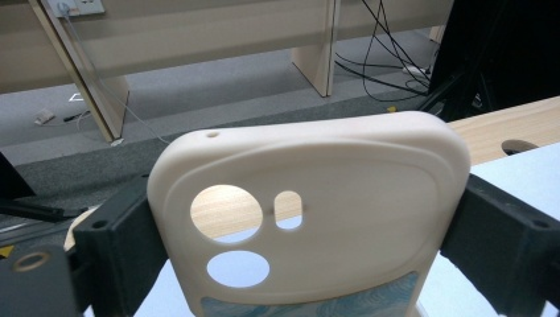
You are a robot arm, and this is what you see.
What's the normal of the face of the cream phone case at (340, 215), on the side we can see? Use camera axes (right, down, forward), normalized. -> (0.06, 0.43, -0.90)
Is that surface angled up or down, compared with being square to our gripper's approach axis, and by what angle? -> down by 8°
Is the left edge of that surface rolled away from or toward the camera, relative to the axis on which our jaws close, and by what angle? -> toward the camera by 4°
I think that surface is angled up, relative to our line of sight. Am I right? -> nope
